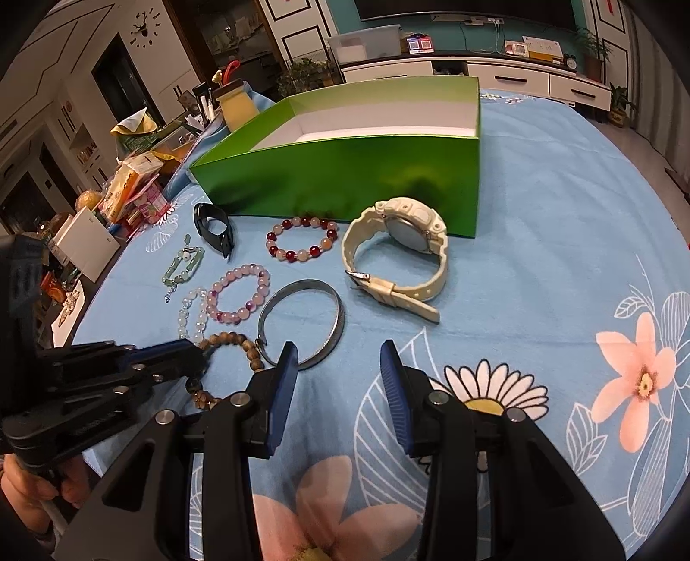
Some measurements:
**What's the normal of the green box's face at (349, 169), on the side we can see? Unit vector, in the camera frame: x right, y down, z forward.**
(-0.40, 0.78, -0.47)

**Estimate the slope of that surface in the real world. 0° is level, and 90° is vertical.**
90 degrees

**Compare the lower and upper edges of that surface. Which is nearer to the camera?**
upper

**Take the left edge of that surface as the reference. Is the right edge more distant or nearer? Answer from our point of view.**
nearer

